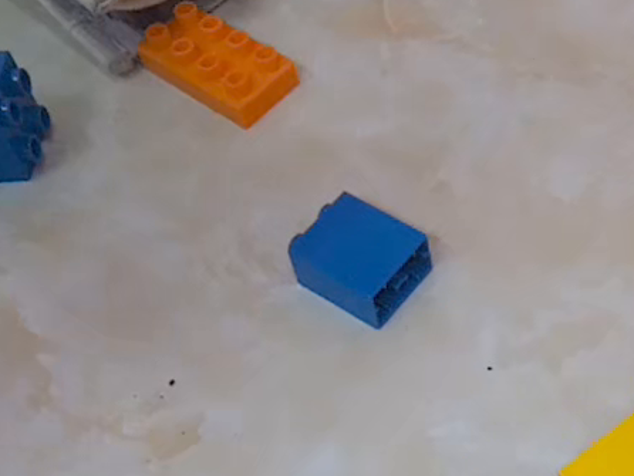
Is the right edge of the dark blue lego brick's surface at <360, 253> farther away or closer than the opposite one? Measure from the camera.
Closer.
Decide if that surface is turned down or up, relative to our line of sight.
Up.
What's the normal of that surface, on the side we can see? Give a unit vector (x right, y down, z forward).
[-0.26, -0.64, -0.73]
